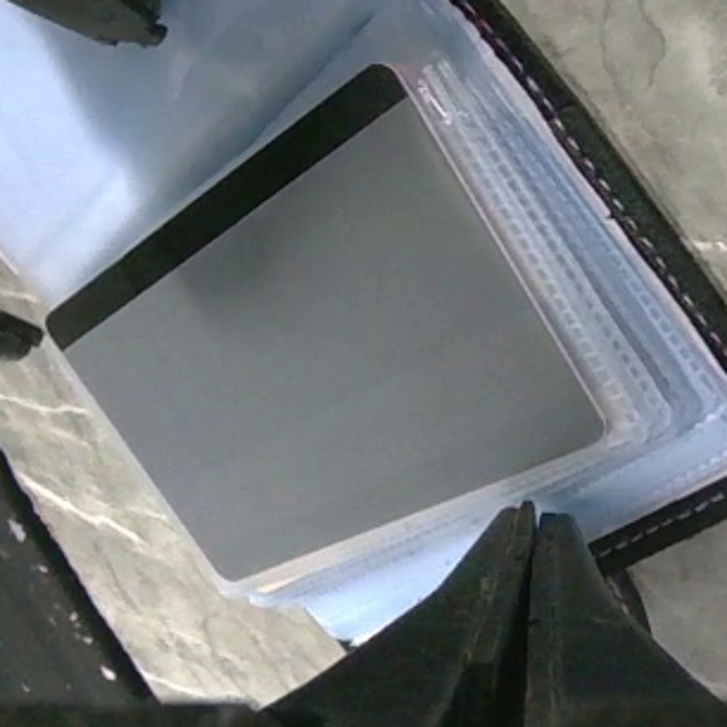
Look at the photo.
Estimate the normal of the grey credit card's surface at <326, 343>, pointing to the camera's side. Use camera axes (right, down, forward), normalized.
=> (-0.49, 0.41, -0.77)
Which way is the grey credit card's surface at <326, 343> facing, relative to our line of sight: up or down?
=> Down
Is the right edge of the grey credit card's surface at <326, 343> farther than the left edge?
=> No
